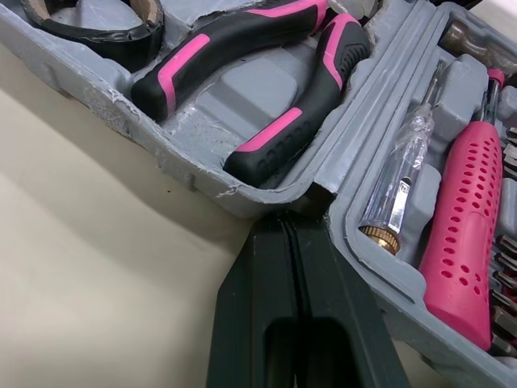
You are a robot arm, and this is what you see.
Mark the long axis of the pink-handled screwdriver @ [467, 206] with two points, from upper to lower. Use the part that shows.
[491, 70] and [443, 337]
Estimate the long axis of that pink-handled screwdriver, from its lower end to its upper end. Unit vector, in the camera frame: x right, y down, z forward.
x=0.49, y=-0.68, z=0.55
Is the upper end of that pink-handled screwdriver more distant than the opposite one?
yes
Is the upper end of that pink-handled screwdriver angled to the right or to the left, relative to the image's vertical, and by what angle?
10 deg to the right
